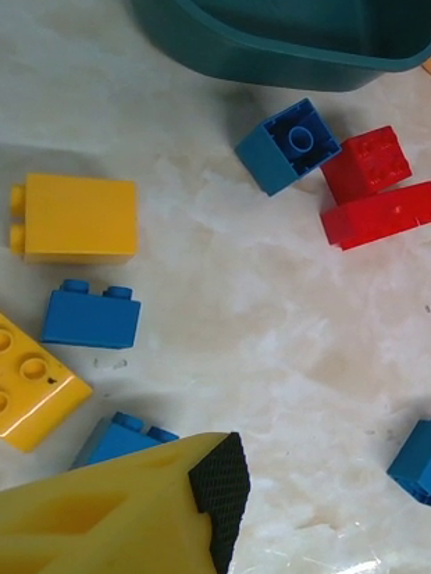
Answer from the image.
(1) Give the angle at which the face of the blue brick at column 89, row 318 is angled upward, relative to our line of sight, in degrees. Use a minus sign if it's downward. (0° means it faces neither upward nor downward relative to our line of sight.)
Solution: 5
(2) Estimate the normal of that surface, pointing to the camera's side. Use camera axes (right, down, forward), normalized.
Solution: [0.28, -0.13, -0.95]
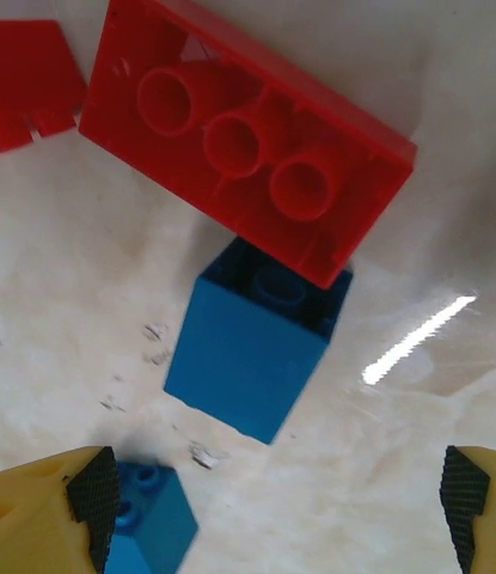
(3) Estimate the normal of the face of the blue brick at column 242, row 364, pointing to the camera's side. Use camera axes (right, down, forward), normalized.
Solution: [-0.34, 0.47, -0.81]
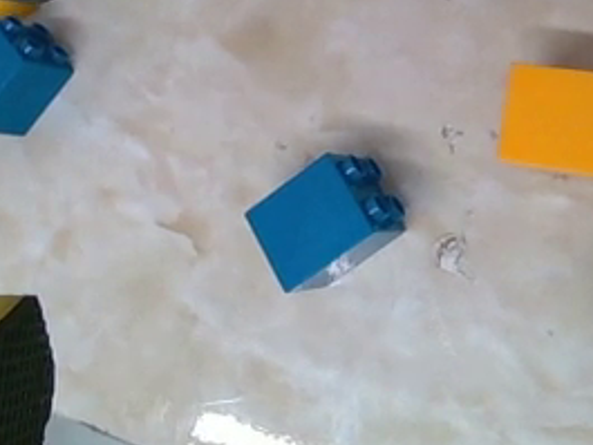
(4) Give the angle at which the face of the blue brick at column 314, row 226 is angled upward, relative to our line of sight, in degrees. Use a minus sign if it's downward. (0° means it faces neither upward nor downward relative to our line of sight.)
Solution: -1
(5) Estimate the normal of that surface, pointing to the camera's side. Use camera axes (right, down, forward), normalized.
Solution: [-0.45, 0.01, -0.89]
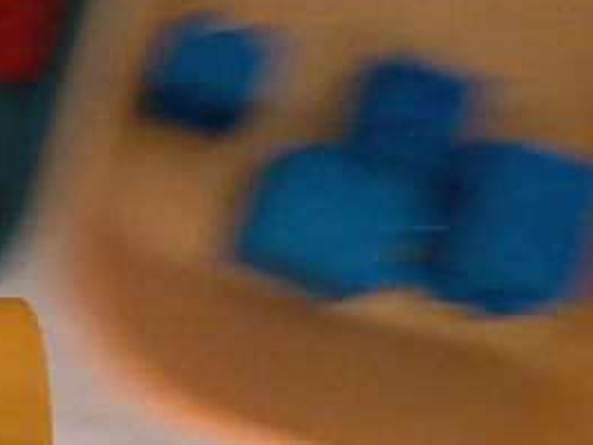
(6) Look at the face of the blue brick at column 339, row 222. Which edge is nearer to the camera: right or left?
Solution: left
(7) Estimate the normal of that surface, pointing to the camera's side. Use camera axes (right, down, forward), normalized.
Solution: [0.31, -0.20, -0.93]
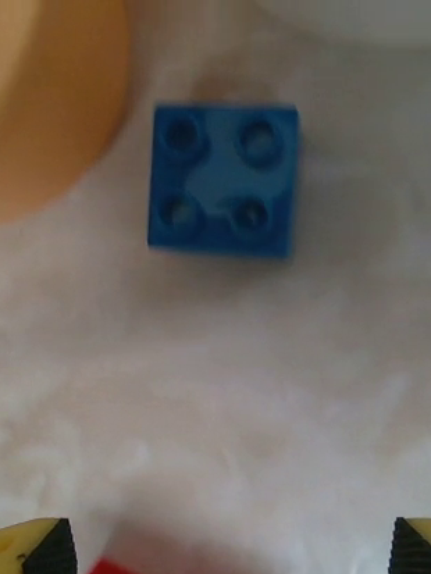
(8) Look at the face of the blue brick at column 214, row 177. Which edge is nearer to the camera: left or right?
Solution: right
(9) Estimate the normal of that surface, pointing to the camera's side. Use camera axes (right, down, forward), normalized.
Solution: [-0.18, 0.02, -0.98]
